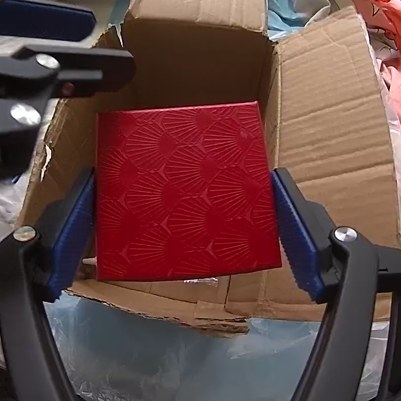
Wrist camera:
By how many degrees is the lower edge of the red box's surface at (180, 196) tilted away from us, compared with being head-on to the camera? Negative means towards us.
-7
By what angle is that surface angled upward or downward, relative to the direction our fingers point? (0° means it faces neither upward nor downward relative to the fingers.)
41 deg upward
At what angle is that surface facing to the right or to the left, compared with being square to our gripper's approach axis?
1 deg to the left
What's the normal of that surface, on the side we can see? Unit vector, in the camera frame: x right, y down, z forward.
x=0.04, y=-0.12, z=-0.99
